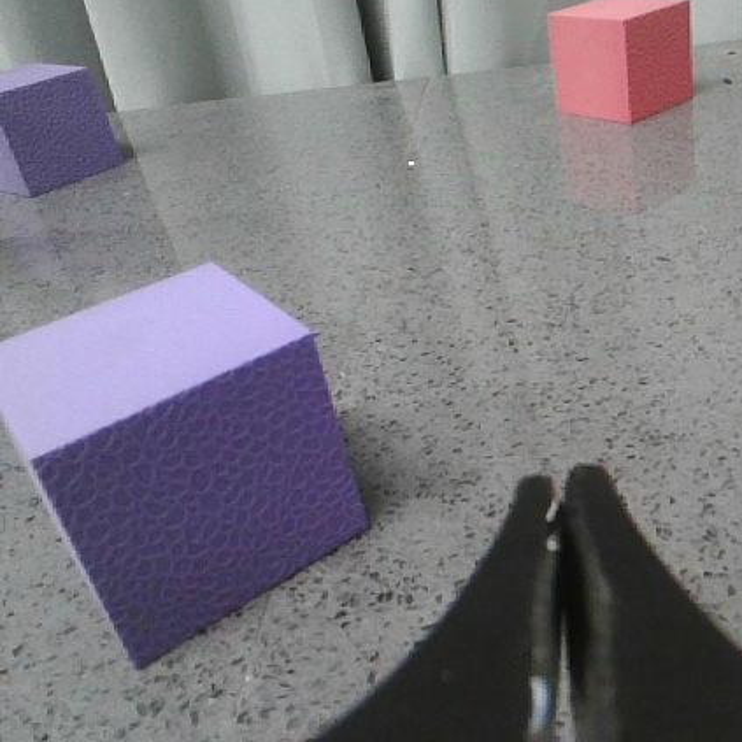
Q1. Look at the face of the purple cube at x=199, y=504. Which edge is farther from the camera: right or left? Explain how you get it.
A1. Normal (right, down, forward): (0.49, 0.35, -0.80)
Result: the right edge

